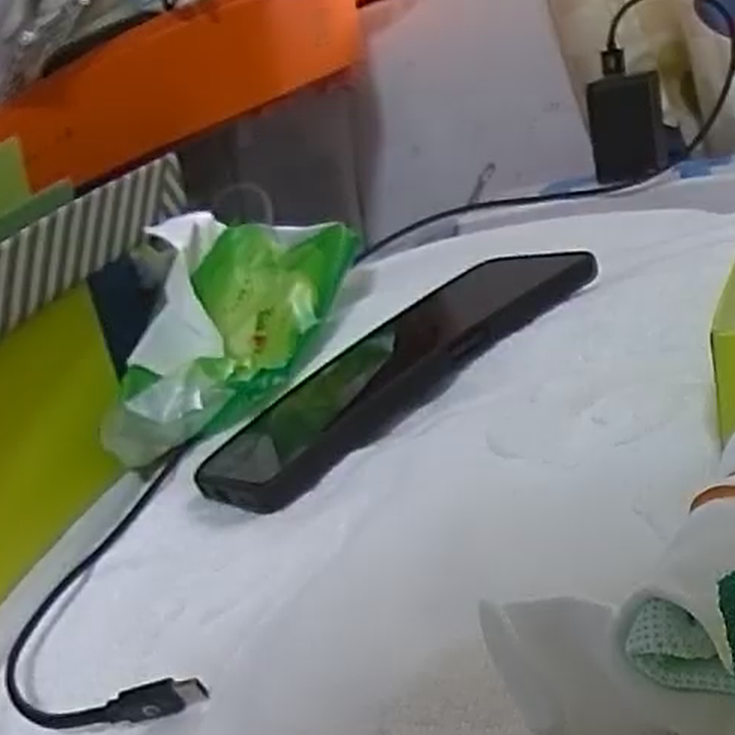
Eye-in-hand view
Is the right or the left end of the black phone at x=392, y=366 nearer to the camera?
left
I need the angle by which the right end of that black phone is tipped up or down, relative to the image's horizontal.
36 deg up
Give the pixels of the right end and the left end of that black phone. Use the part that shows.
x=586, y=242 and x=213, y=510
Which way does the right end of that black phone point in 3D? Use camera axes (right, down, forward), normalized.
x=0.75, y=-0.50, z=0.43
